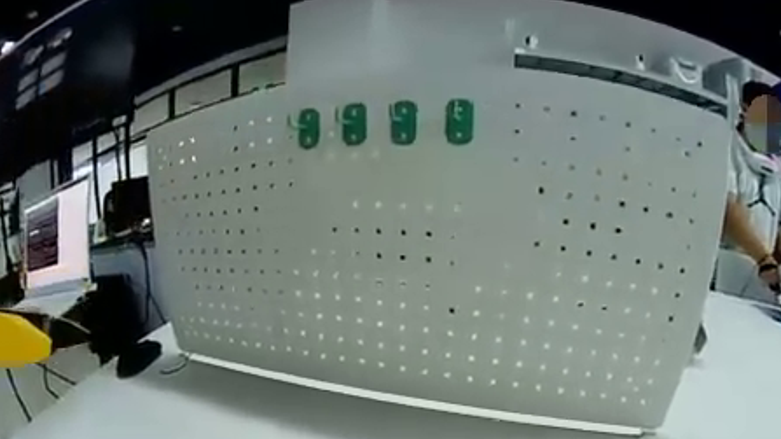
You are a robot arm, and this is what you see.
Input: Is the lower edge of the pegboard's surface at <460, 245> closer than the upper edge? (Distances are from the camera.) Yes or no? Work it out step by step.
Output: Normal (right, down, forward): x=-0.32, y=0.14, z=-0.94
Result: no
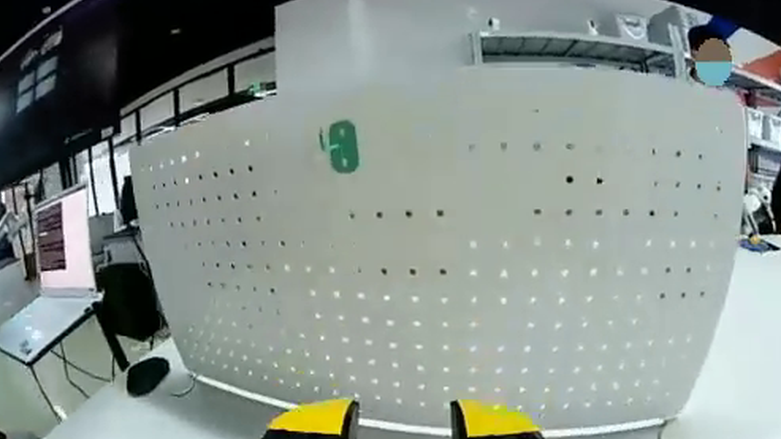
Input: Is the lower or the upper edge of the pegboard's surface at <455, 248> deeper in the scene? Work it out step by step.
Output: Normal (right, down, forward): x=-0.28, y=0.23, z=-0.93
Result: the lower edge
